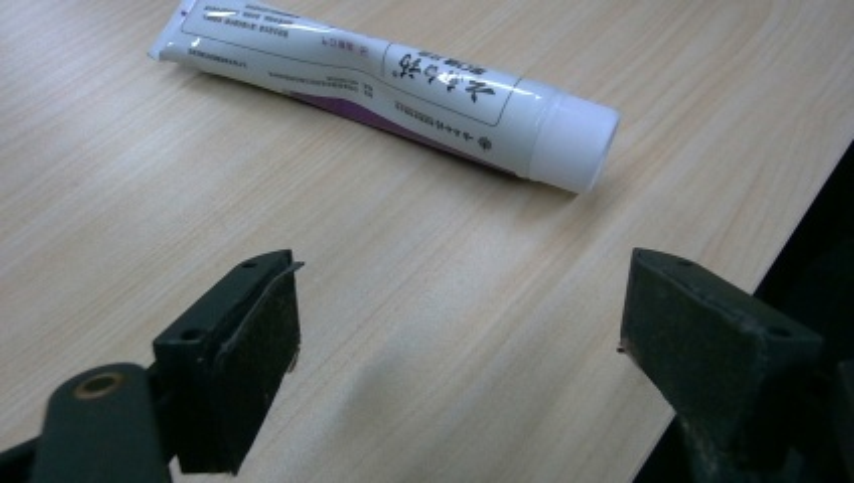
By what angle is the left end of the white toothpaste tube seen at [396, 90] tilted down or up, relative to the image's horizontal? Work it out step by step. Ends: left [152, 16]; right [605, 156]
Result: up by 17 deg
